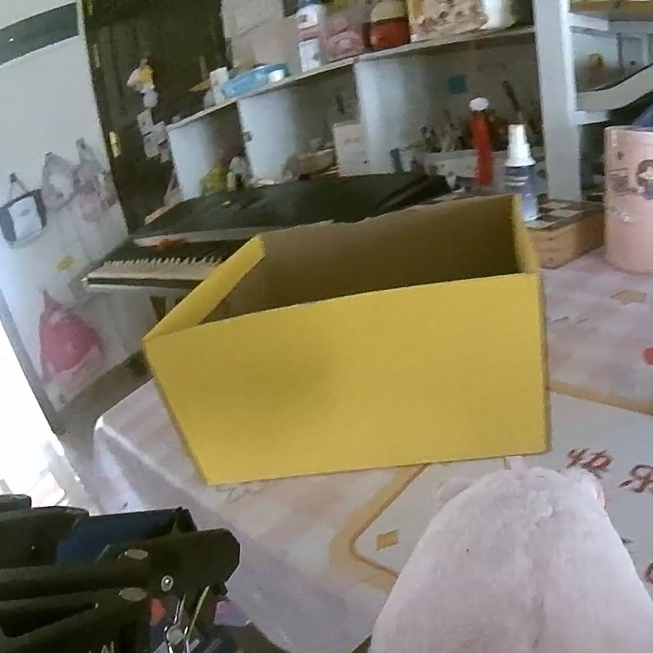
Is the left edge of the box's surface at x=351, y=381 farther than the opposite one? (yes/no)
Yes.
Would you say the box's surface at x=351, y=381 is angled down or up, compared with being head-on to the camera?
Down.
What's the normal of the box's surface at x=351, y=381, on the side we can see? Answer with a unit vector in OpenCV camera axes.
x=-0.22, y=0.44, z=-0.87
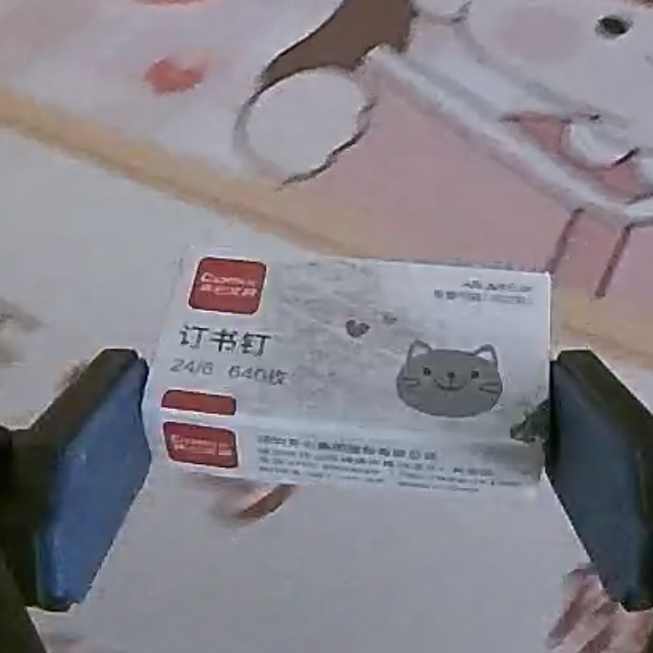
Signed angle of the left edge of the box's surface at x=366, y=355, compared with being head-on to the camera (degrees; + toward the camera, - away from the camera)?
-1
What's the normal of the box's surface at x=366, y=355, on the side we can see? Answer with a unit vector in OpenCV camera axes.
x=-0.03, y=-0.58, z=-0.81
